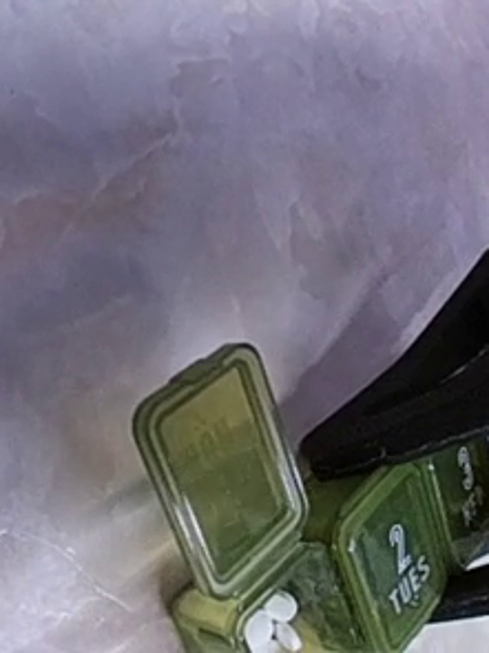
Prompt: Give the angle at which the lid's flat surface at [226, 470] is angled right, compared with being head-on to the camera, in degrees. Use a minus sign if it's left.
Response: 44

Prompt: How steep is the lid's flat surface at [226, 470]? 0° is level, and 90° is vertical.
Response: 6°

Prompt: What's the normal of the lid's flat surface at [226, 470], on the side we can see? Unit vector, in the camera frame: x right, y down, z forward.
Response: (0.70, 0.04, -0.71)

